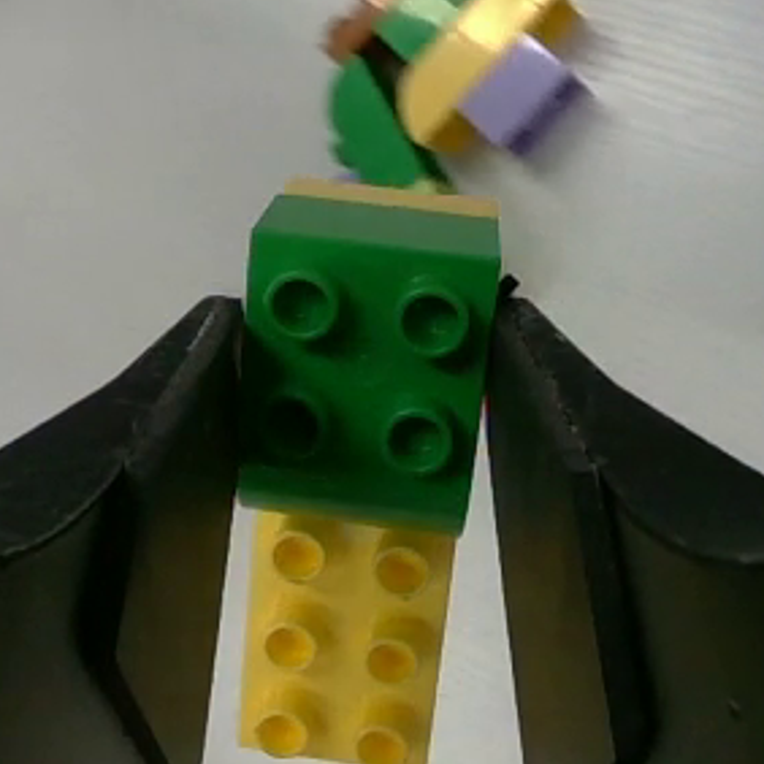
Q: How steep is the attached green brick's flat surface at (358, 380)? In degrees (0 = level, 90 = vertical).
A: 30°
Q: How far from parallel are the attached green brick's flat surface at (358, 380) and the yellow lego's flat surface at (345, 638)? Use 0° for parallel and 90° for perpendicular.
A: 7°
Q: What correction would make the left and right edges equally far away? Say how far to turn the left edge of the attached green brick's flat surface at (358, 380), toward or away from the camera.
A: turn it toward the camera by 4°
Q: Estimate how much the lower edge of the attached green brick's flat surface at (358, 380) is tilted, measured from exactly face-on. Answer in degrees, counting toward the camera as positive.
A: -29
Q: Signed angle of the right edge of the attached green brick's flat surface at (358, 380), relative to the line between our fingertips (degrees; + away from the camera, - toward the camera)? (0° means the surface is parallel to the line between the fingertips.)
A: -2
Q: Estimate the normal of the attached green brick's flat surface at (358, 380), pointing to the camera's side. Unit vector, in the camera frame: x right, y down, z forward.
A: x=-0.04, y=0.48, z=-0.87
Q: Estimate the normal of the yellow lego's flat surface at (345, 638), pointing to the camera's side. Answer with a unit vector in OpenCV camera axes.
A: x=0.04, y=0.41, z=-0.91
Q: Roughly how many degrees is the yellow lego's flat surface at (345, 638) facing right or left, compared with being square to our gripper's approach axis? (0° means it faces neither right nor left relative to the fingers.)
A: right by 3°
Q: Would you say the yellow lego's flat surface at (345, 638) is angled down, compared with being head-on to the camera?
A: yes
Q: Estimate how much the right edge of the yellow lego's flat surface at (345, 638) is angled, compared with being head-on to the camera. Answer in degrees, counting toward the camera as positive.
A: -1
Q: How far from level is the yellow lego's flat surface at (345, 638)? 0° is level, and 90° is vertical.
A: 30°
